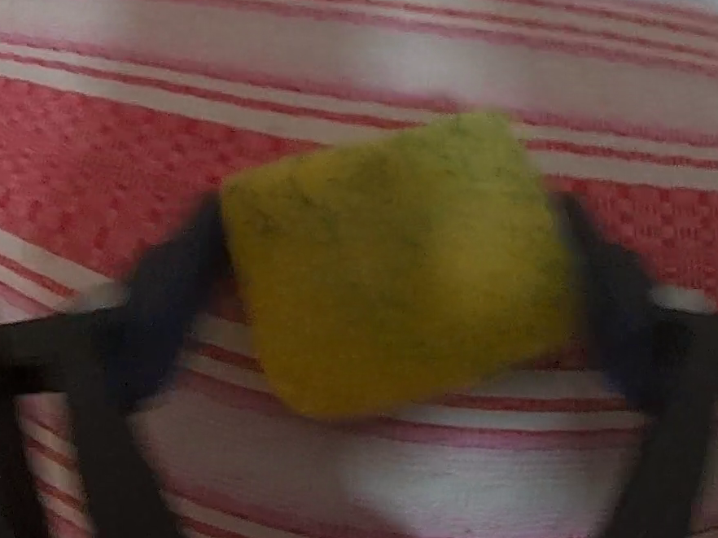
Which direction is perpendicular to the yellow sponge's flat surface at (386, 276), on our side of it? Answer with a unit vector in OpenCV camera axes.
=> (-0.09, -0.04, -1.00)
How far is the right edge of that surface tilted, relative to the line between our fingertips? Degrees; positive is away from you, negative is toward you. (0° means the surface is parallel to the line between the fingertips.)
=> -2
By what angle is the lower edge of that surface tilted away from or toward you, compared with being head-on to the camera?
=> 1° toward me
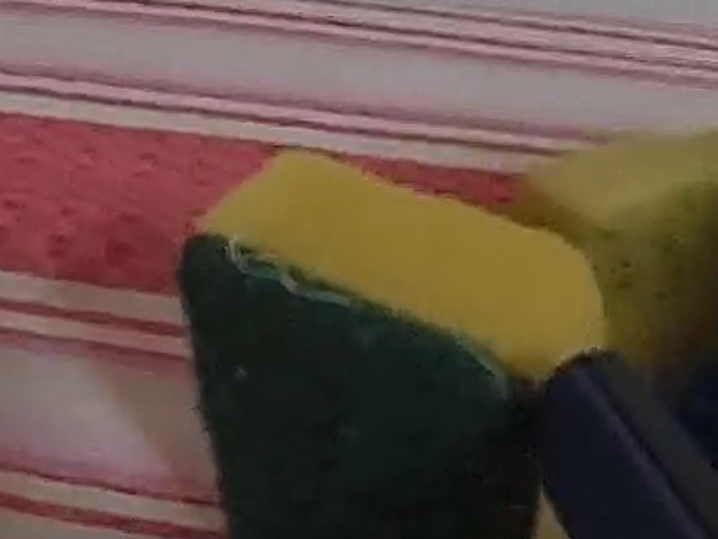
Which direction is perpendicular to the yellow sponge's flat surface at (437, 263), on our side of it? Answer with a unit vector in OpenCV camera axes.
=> (0.08, -0.73, -0.68)
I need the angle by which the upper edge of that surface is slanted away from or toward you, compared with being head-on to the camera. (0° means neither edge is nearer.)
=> 48° away from me
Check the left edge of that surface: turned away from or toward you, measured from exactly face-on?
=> Toward me
